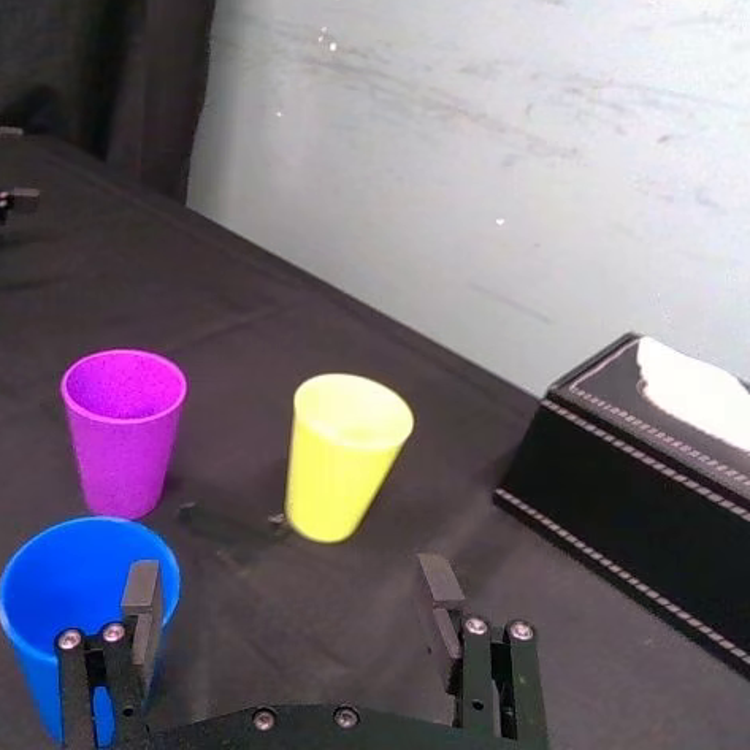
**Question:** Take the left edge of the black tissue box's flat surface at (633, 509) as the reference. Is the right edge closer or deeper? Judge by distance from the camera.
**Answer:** closer

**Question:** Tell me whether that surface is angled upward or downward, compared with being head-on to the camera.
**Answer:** downward

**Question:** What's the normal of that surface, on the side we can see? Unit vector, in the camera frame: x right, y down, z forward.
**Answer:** (-0.61, 0.30, -0.73)

